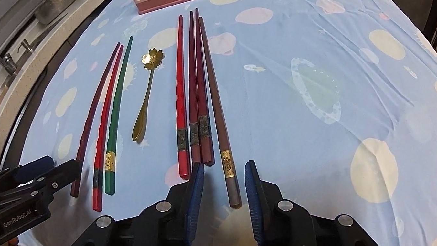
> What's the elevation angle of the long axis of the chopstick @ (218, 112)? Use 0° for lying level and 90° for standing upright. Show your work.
Ends: upper (200, 17); lower (236, 208)
Axis, lower to upper (right, down, forward): x=-0.15, y=-0.82, z=0.55
Up: x=-0.24, y=-0.50, z=-0.83
Result: 1°.
